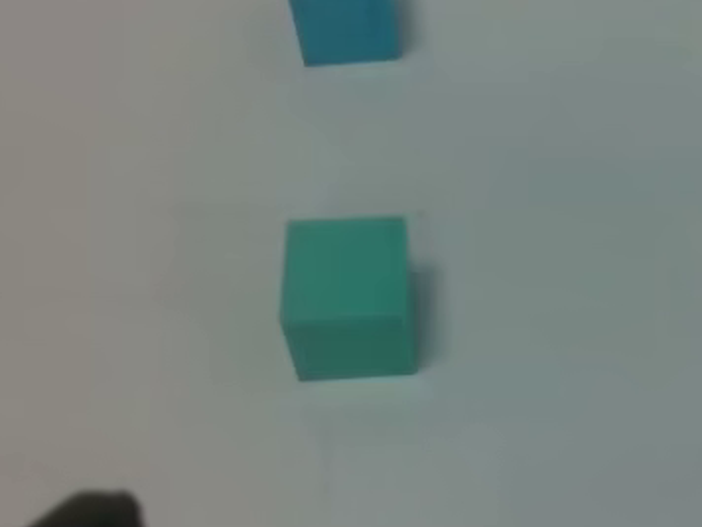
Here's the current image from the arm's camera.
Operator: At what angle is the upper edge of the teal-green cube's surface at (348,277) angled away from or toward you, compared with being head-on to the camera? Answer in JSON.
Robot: {"direction": "away", "degrees": 35}
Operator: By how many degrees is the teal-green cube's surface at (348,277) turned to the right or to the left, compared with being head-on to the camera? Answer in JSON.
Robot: {"direction": "left", "degrees": 8}
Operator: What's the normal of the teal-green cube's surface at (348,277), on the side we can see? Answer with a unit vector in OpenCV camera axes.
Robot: (-0.12, -0.57, -0.81)
